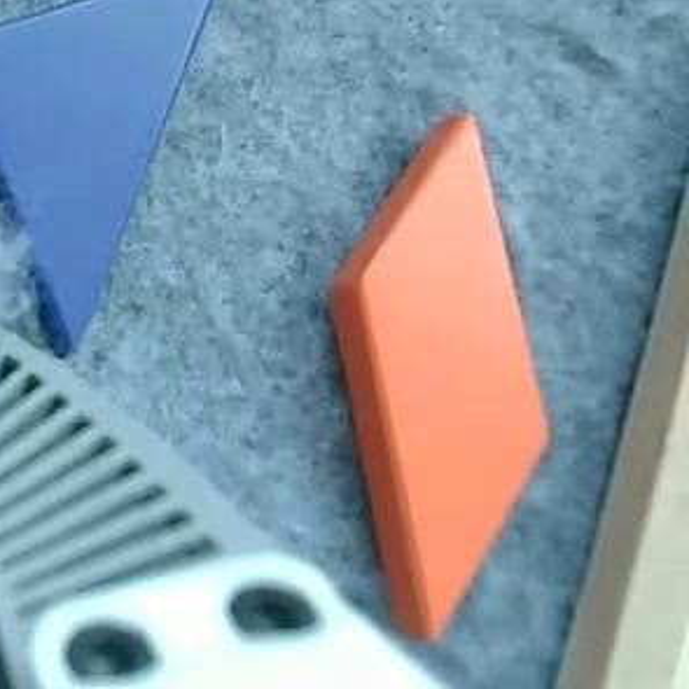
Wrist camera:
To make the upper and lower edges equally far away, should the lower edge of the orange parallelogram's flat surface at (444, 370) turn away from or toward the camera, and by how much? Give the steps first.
Normal (right, down, forward): [0.50, -0.04, -0.86]
Result: Turn it 2° away from the camera.
